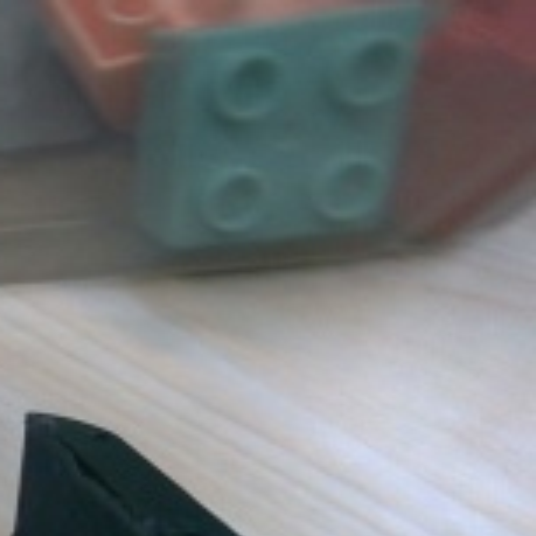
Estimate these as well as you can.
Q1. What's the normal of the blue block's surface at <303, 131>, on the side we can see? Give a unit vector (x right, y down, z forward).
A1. [0.39, 0.34, -0.86]

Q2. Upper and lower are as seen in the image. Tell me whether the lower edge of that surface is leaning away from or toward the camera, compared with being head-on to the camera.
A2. away

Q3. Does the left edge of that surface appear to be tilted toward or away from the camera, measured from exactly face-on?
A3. toward

